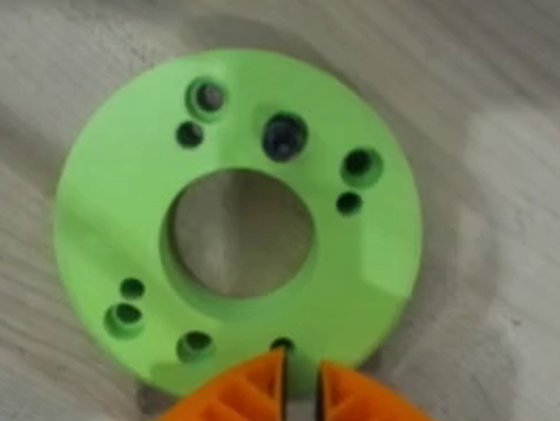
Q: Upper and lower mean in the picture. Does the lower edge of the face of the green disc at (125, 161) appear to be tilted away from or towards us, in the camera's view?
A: away
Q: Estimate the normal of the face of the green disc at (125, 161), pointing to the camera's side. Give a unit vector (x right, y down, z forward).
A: (0.01, 0.20, -0.98)
